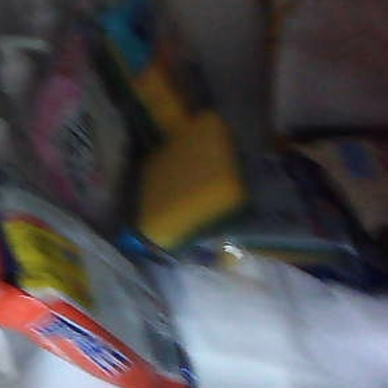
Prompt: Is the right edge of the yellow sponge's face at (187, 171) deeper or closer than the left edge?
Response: closer

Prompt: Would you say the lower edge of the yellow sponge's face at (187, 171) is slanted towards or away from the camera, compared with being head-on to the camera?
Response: towards the camera

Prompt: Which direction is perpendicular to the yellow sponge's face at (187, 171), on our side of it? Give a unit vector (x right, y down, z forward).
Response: x=-0.53, y=-0.69, z=-0.50

